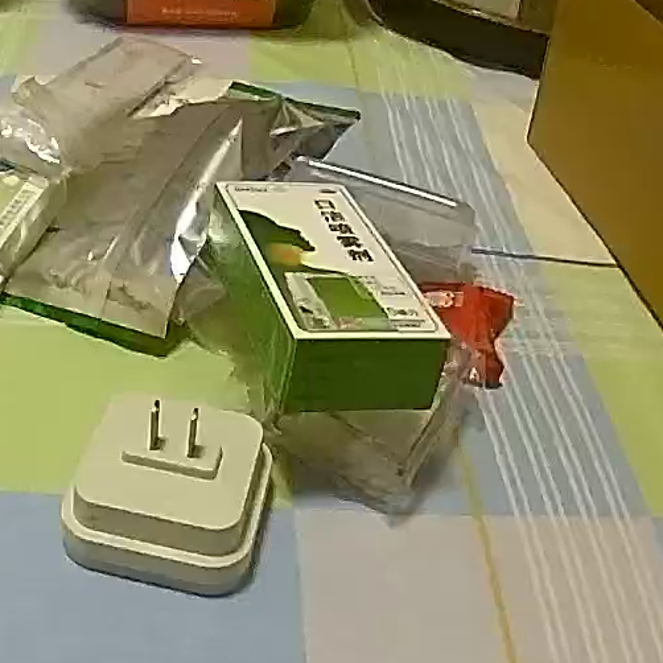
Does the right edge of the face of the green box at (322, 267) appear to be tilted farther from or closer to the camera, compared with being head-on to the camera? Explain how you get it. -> Normal (right, down, forward): (0.18, -0.83, -0.53)
Result: Farther
